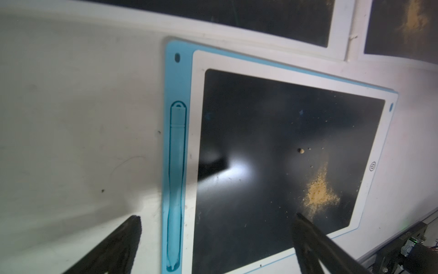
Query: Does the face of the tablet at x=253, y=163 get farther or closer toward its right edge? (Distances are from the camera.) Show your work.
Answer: Normal (right, down, forward): x=0.39, y=0.24, z=-0.89
Result: farther
